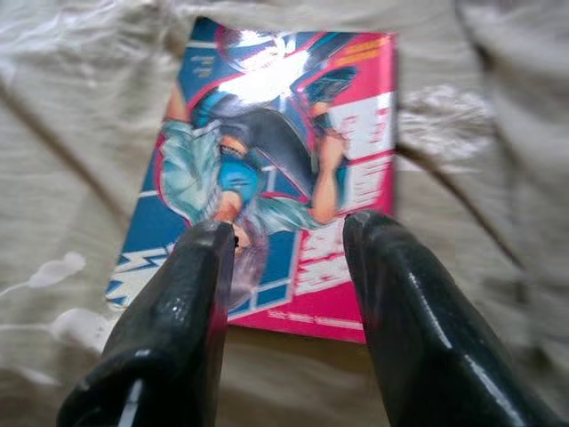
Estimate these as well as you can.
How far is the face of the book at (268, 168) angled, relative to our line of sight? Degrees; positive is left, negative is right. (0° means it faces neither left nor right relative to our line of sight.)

10

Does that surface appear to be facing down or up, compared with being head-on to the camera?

Up

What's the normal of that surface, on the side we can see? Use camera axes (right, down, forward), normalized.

[-0.11, -0.37, -0.92]

